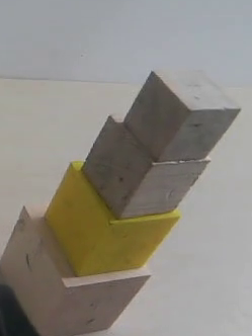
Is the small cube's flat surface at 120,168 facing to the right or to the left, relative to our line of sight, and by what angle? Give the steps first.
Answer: Normal (right, down, forward): x=-0.72, y=0.09, z=-0.69
Result: Left by 46 deg.
